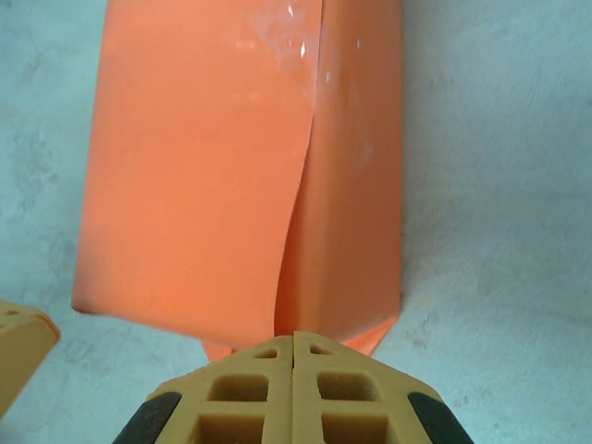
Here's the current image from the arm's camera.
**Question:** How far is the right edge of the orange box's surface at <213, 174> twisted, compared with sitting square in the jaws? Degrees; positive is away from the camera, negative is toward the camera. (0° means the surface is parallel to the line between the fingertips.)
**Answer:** -33

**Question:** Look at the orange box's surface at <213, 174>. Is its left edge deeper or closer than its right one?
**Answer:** deeper

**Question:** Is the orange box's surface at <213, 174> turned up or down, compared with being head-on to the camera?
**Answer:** up

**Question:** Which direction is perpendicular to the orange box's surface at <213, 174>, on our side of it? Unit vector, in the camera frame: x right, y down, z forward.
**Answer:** [-0.55, -0.10, -0.83]

